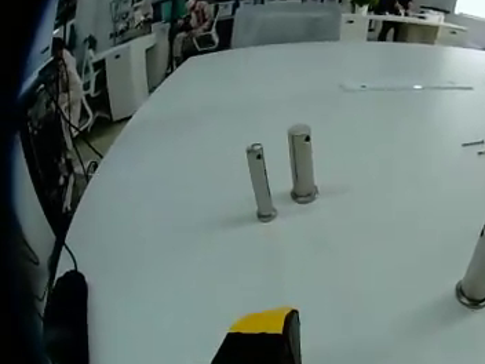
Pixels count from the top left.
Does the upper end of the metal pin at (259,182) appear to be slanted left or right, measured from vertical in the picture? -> left
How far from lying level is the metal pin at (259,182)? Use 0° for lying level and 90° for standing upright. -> 89°
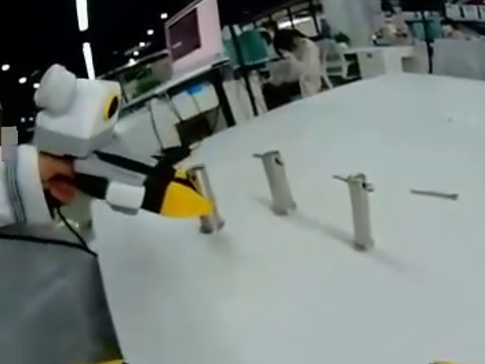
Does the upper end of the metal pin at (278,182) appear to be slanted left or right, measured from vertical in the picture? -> left
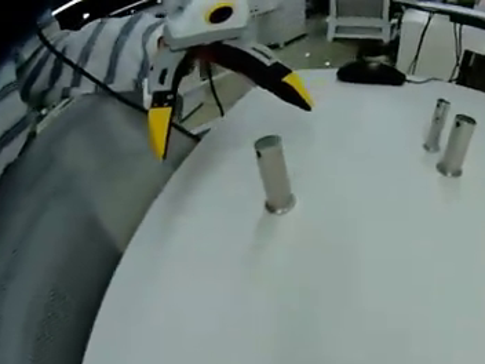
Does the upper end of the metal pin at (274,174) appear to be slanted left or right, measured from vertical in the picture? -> left
